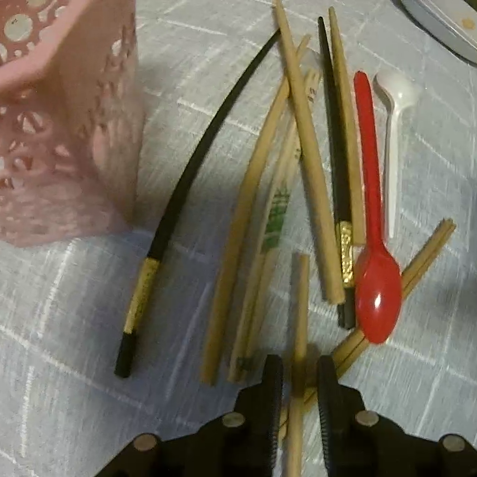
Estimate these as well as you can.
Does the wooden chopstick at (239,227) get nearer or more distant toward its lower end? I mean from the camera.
nearer
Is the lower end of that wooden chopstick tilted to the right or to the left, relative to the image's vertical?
left
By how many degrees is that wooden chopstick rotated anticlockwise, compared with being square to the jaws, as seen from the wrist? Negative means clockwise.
-12
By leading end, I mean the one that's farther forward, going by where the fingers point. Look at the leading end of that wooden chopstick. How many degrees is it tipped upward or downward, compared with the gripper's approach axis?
up by 67 deg
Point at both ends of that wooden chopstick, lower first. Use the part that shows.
(205,383) and (288,76)
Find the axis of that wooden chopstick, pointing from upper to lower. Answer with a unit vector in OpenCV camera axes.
[-0.23, 0.93, -0.28]
